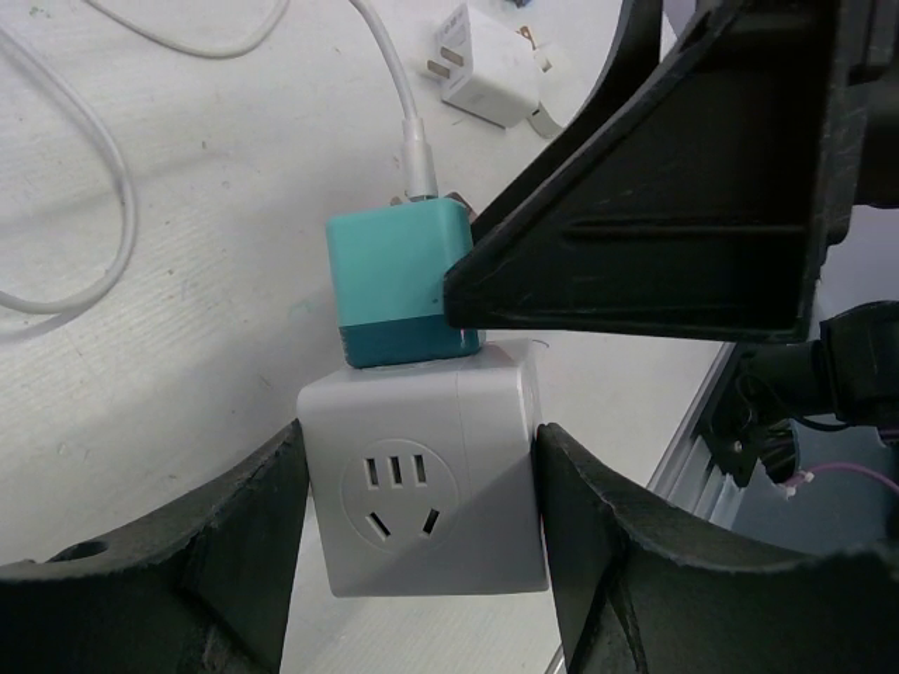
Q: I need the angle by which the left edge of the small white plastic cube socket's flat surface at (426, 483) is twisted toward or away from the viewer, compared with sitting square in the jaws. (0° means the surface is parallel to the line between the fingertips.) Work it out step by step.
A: Normal (right, down, forward): x=-0.16, y=0.07, z=-0.98
Line between the fingertips: x=1.00, y=0.00, z=0.00
Result: 9 deg away from the viewer.
